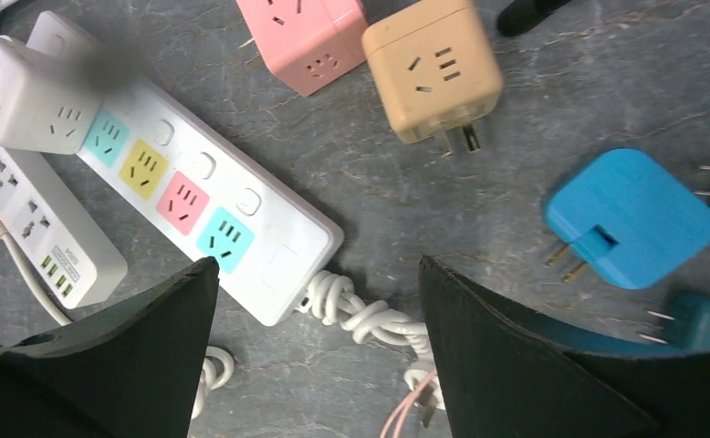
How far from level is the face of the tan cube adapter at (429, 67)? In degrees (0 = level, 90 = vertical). 1°
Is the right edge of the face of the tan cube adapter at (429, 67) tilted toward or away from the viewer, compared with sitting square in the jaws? toward
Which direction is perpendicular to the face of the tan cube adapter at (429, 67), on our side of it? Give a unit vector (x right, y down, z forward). x=-0.22, y=0.03, z=-0.97
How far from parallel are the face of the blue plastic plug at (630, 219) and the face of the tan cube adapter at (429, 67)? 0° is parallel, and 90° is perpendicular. 2°
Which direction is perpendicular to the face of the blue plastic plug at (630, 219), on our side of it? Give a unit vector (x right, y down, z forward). x=-0.26, y=0.04, z=-0.97
